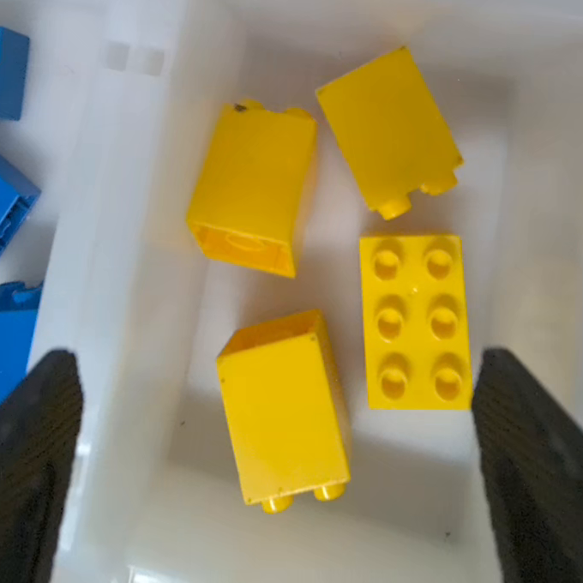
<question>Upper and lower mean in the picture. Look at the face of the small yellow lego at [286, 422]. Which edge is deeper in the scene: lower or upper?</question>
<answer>lower</answer>
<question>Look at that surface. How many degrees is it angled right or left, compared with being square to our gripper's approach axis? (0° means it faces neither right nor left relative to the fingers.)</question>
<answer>left by 9 deg</answer>
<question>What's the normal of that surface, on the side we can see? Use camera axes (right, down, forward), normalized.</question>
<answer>x=-0.09, y=0.20, z=-0.98</answer>
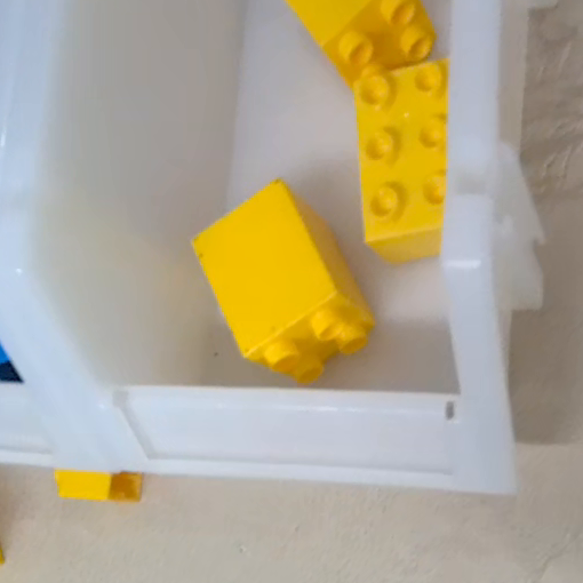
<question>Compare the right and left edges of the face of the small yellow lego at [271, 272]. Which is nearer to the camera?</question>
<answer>right</answer>
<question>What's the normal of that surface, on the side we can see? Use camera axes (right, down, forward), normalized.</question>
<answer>x=-0.43, y=-0.27, z=-0.86</answer>
